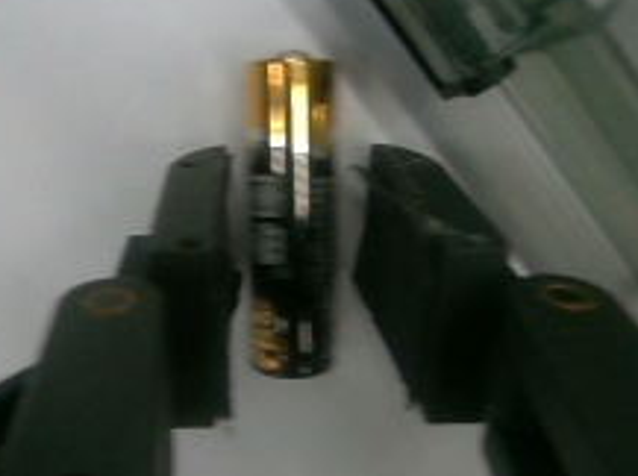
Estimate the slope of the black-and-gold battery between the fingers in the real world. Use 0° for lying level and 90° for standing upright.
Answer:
1°.
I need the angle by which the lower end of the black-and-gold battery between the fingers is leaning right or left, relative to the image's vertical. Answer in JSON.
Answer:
{"direction": "right", "degrees": 2}
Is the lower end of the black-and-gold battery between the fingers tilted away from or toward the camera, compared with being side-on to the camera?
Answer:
Away.
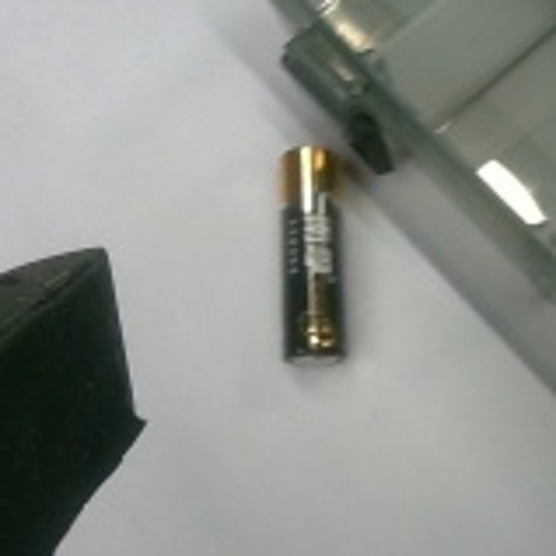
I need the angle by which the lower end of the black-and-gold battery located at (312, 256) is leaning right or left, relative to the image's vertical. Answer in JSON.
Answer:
{"direction": "right", "degrees": 2}
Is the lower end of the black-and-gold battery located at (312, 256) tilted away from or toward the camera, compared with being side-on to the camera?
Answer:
Toward.
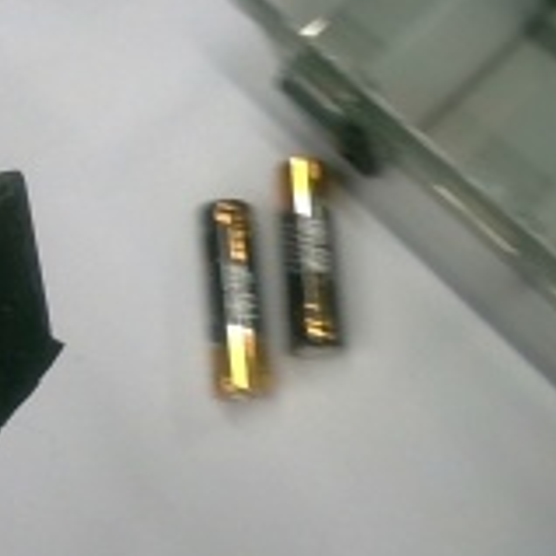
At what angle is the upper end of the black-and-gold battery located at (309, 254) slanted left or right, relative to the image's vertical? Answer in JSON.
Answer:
{"direction": "left", "degrees": 4}
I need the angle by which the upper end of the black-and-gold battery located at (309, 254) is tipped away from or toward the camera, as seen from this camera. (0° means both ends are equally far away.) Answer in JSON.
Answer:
{"direction": "away", "degrees": 18}
